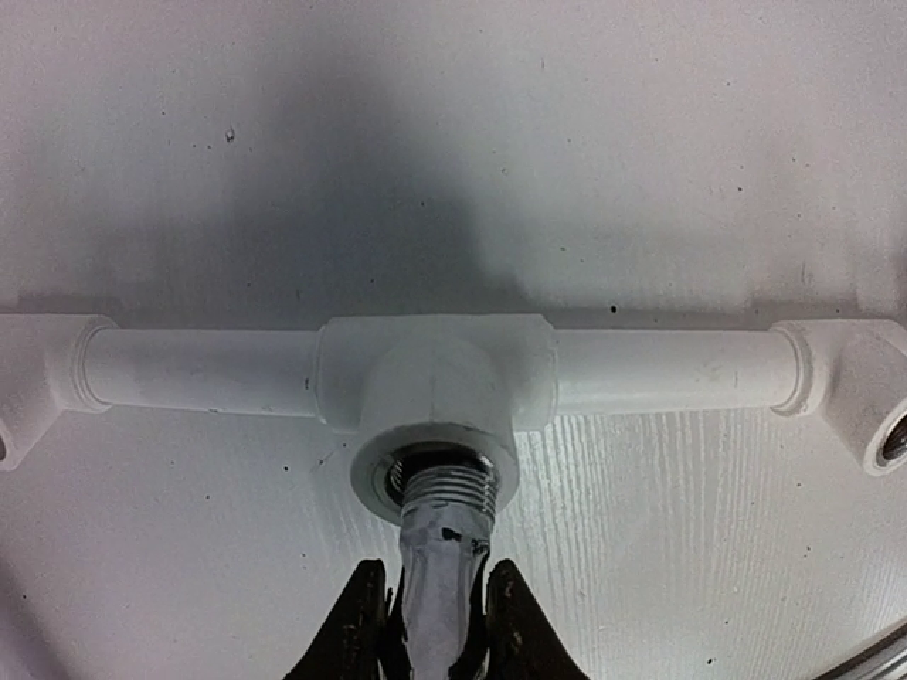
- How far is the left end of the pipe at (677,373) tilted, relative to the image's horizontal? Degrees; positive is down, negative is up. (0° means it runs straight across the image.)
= 2
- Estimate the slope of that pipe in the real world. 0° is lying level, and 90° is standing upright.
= 5 degrees
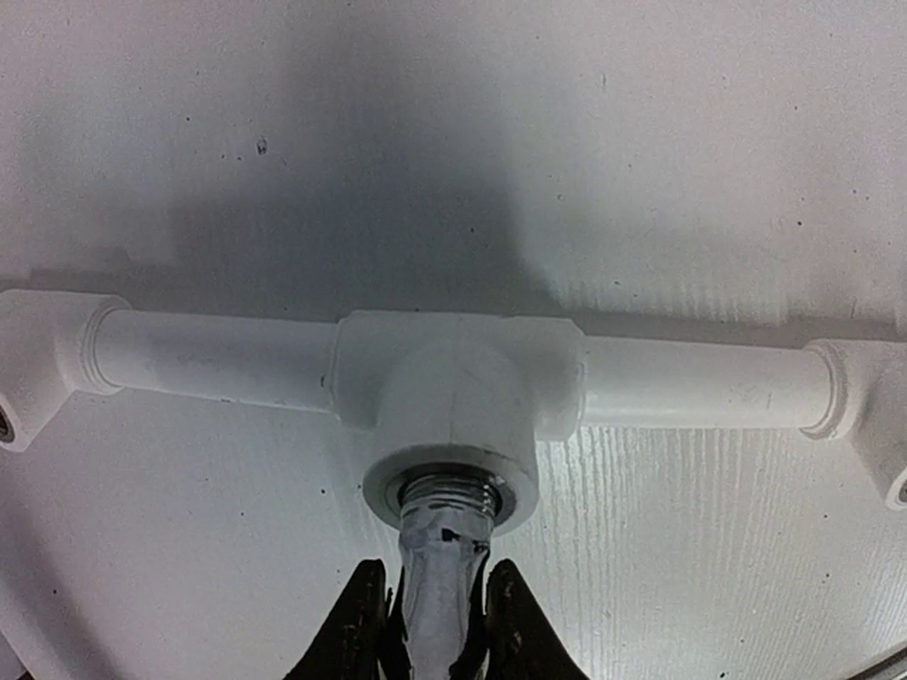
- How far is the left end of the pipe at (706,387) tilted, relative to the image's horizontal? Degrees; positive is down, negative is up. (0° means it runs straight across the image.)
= -3
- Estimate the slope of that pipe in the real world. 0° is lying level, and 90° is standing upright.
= 2 degrees
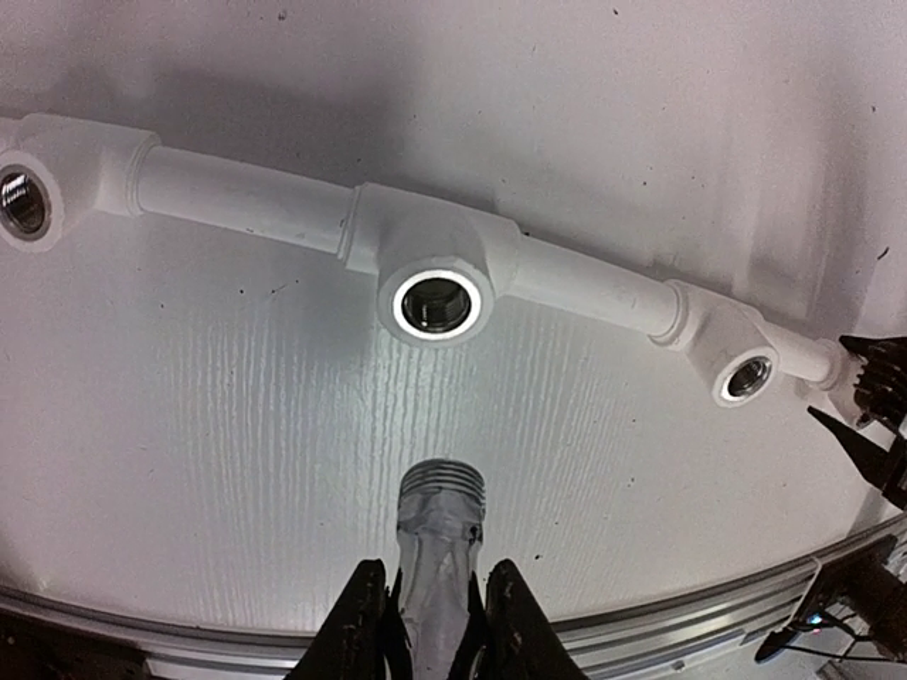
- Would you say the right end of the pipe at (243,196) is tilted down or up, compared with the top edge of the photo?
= down
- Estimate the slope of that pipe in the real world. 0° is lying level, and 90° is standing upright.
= 1 degree
